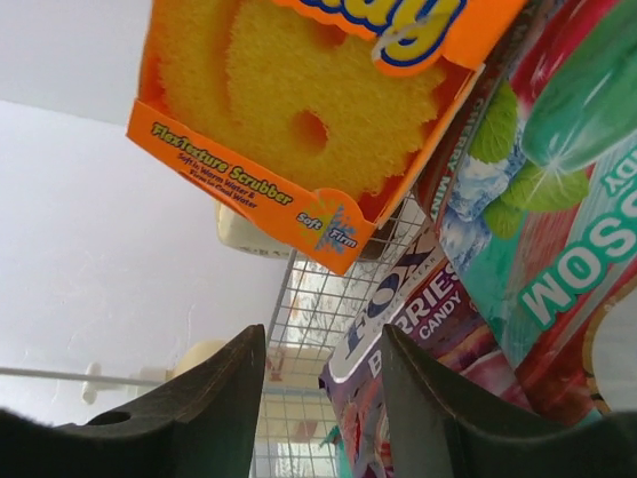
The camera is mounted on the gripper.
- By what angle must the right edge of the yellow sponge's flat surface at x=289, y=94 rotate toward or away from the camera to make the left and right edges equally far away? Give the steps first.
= Normal (right, down, forward): [-0.27, 0.36, -0.90]
Result: Turn it 19 deg away from the camera.
